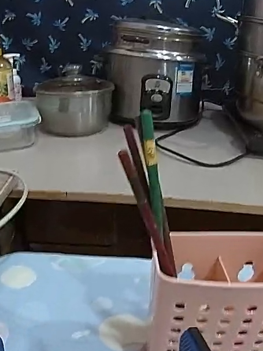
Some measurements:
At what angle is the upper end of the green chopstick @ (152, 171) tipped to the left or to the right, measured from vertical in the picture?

Left by 8 deg.

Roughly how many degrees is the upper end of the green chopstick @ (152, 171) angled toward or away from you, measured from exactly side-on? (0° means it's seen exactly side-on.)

Toward by 9 deg.

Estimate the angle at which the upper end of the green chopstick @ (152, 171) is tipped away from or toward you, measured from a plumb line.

Away by 16 deg.

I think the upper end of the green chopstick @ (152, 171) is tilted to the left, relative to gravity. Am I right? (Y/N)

Y

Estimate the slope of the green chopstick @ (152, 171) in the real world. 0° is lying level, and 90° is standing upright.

71 deg.

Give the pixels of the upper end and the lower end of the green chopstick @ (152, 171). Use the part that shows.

(143, 109) and (161, 233)

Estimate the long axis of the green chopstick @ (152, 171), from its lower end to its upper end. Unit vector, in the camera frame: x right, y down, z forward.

x=-0.15, y=-0.98, z=-0.15

